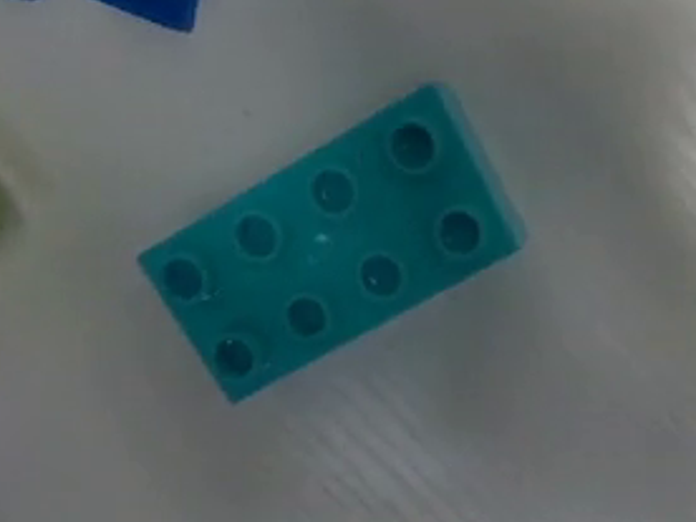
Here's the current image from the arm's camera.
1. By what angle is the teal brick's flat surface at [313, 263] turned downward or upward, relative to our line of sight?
9 deg downward
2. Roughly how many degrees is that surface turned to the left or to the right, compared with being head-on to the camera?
14 deg to the left
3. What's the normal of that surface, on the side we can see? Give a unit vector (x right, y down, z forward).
[-0.21, 0.15, -0.97]
